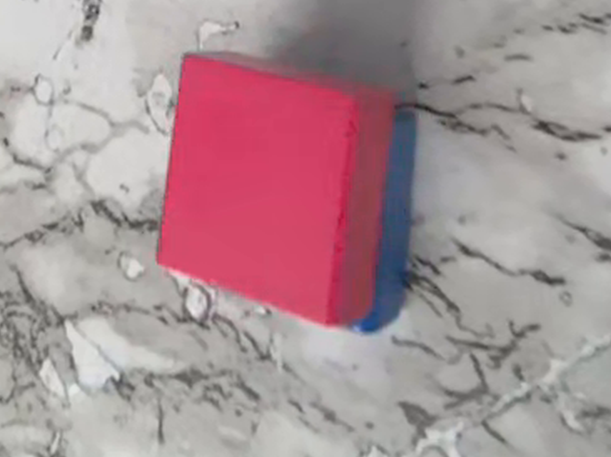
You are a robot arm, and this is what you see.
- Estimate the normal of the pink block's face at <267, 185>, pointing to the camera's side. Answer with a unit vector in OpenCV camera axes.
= (-0.41, 0.13, -0.90)
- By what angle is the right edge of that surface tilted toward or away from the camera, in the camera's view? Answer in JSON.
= {"direction": "toward", "degrees": 26}
